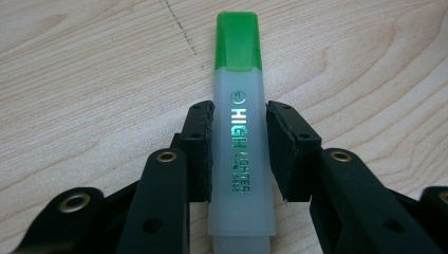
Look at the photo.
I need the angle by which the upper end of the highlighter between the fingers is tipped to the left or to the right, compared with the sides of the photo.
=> left by 1 degree
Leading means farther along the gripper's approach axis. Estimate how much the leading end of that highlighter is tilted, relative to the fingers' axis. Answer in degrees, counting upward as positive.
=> 47
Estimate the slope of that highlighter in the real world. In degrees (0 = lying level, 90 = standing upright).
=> 2 degrees
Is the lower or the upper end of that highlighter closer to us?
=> lower
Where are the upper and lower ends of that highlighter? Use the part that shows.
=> (x=237, y=11) and (x=242, y=253)
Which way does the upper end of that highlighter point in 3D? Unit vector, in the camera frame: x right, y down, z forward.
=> [0.01, -0.90, 0.43]
